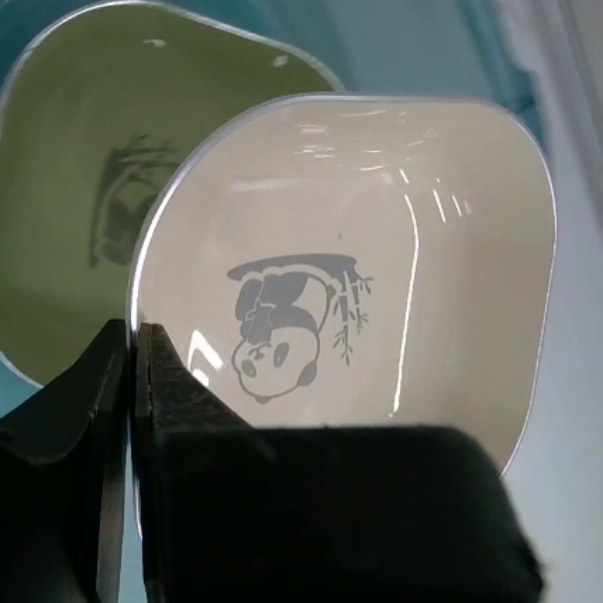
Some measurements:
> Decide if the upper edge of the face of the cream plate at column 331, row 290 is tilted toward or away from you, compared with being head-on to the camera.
toward me
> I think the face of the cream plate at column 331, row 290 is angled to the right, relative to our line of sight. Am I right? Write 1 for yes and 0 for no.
1
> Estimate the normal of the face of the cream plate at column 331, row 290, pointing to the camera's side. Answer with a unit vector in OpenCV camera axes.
(0.48, 0.27, -0.84)
